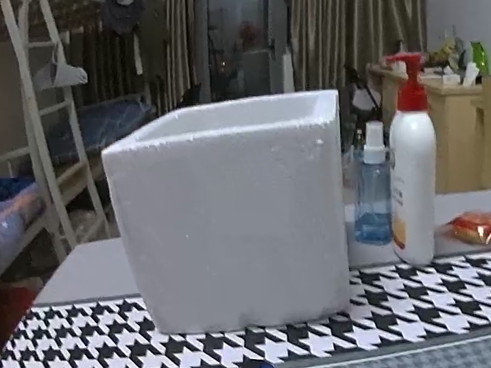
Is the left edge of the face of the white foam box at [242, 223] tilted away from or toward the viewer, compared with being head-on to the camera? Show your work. Normal (right, down, forward): (-0.18, 0.36, -0.91)
Result: away
